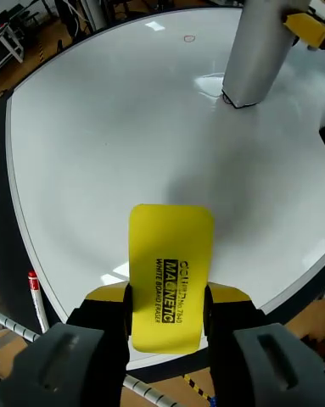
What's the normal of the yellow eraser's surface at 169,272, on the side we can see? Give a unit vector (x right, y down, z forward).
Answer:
[-0.08, -0.07, -0.99]
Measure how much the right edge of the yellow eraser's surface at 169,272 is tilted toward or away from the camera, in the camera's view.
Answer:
2 degrees toward
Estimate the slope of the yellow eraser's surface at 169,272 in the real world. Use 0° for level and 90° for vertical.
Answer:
2 degrees
